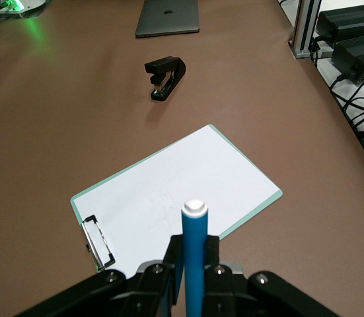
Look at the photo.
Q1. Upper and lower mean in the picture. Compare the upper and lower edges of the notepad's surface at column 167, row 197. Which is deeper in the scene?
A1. The upper edge

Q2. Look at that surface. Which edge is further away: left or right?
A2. The left edge

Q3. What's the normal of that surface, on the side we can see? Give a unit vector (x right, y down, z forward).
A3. [-0.14, -0.64, -0.76]

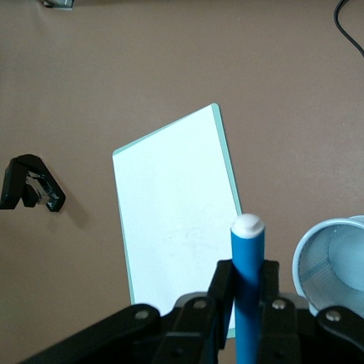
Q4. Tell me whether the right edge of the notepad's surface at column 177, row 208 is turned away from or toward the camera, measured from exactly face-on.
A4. Toward the camera

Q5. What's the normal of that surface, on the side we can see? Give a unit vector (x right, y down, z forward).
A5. [-0.66, -0.07, -0.75]

